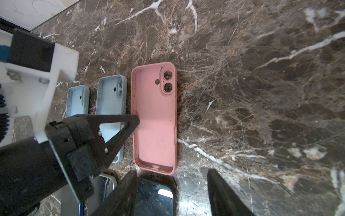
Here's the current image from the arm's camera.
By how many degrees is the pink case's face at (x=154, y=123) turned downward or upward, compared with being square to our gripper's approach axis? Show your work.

Normal (right, down, forward): (-0.40, -0.02, -0.91)
Fingers: (-0.01, -0.46, 0.89)
Result: 29° up.

